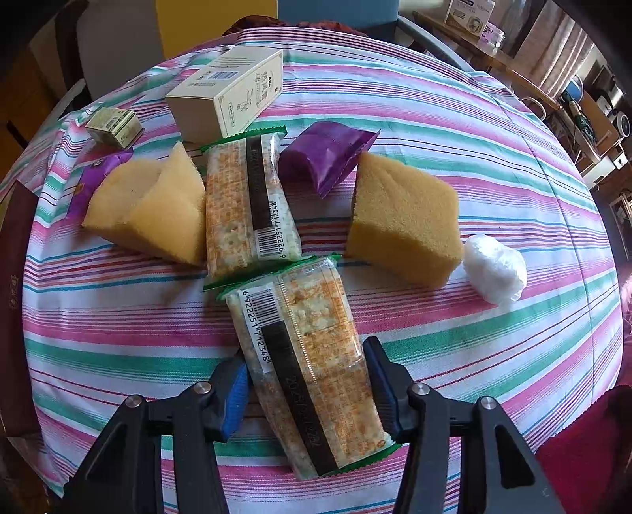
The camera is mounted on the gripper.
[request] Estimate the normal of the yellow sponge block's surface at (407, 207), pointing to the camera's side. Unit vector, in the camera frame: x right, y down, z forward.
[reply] (0.04, -0.33, -0.94)
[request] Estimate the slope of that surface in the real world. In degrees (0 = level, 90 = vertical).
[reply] 2 deg.
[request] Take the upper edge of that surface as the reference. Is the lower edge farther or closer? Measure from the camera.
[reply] Closer.
